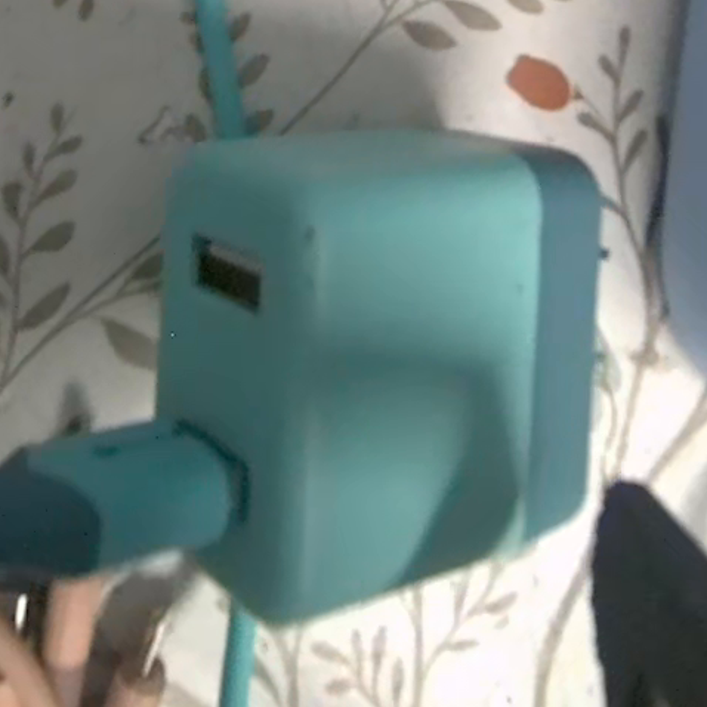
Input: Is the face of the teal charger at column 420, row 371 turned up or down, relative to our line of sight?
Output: down
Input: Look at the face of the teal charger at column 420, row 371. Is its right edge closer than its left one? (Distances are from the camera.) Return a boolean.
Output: false
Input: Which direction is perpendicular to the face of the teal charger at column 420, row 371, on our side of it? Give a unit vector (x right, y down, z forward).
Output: [0.50, 0.31, -0.81]
